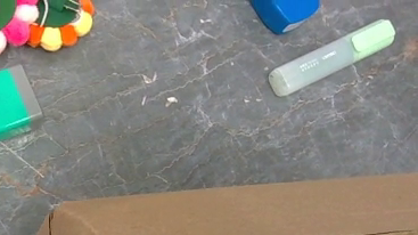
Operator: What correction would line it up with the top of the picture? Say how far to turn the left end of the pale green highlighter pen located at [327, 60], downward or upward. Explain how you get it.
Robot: Ends: left [271, 87]; right [393, 27]
Result: Turn it 26° up.
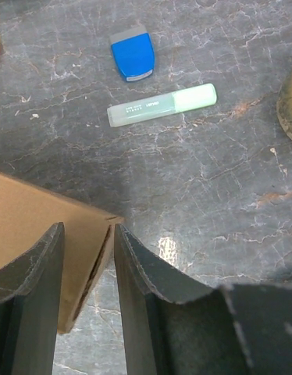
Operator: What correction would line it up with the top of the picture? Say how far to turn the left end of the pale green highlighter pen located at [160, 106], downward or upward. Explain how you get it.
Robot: Ends: left [109, 118]; right [216, 93]
Result: Turn it 13° up.
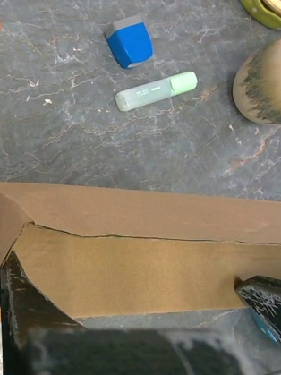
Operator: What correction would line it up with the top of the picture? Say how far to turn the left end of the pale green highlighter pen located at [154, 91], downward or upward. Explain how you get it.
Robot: Ends: left [116, 103]; right [196, 78]
Result: Turn it 18° up.
